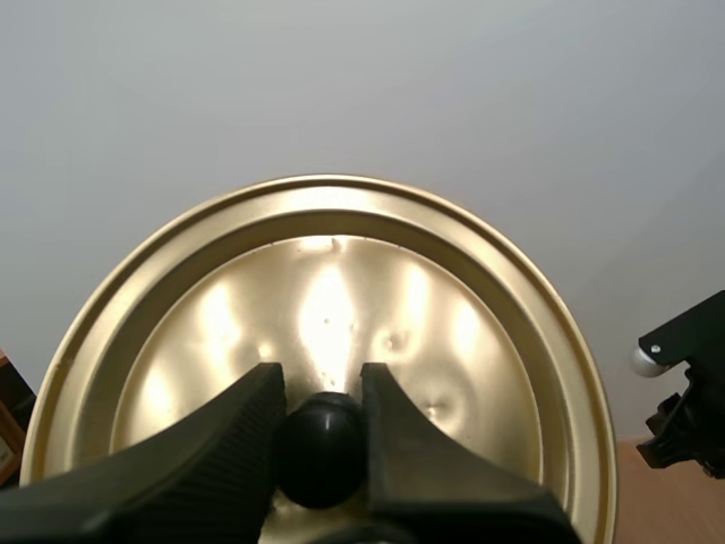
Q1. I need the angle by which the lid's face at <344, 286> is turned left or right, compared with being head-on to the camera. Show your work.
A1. Normal (right, down, forward): x=-0.02, y=-0.22, z=-0.98
Result: 3 degrees left.

